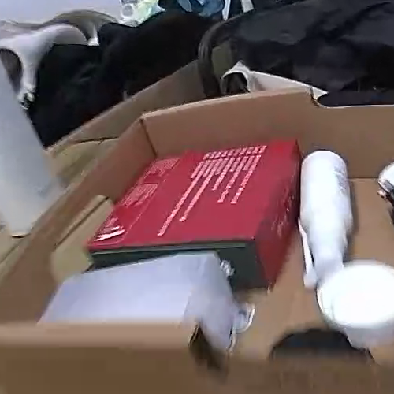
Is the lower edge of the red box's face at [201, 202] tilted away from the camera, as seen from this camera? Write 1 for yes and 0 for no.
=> 0
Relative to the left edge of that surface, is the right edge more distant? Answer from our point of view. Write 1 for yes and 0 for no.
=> 0
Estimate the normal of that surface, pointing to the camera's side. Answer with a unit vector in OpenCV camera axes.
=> (-0.31, -0.83, -0.47)
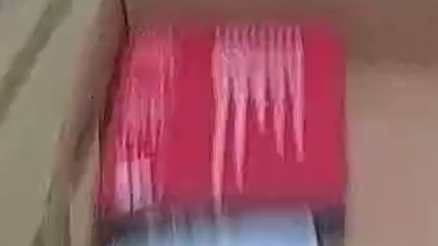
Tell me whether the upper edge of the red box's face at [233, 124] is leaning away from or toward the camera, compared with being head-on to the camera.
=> Away from the camera
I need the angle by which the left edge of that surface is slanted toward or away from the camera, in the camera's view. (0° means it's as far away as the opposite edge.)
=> 4 degrees away from the camera
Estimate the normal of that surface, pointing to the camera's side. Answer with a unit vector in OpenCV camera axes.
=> (-0.07, -0.68, -0.73)
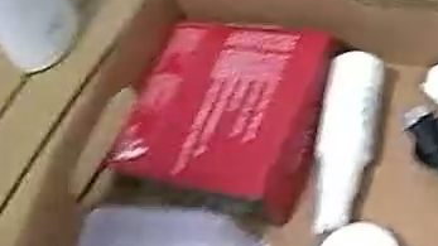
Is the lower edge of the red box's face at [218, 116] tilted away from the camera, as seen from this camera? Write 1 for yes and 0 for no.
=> 0
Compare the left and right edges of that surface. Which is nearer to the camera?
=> The right edge
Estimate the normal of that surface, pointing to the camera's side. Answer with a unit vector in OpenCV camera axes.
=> (-0.39, -0.53, -0.75)
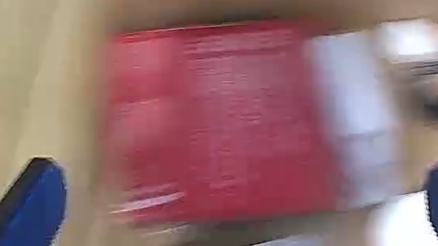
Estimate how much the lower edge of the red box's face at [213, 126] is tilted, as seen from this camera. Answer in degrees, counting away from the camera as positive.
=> -15
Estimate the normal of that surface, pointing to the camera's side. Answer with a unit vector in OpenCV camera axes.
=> (-0.03, -0.26, -0.96)
